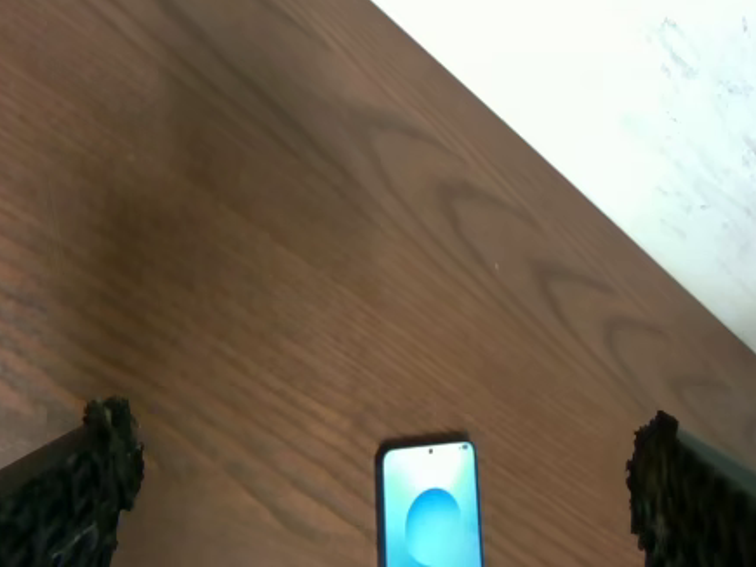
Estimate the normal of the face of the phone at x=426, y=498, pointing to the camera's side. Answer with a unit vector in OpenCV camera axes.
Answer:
(0.50, -0.18, -0.85)
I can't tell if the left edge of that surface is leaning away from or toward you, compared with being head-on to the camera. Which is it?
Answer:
Toward me
